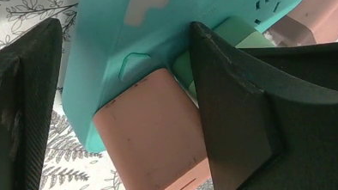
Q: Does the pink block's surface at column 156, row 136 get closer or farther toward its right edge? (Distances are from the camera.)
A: closer
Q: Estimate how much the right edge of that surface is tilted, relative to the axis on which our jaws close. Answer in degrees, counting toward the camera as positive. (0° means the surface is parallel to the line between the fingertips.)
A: 14
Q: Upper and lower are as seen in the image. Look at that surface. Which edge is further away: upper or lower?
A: upper
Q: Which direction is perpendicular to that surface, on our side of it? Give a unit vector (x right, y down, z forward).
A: [-0.14, -0.31, -0.94]
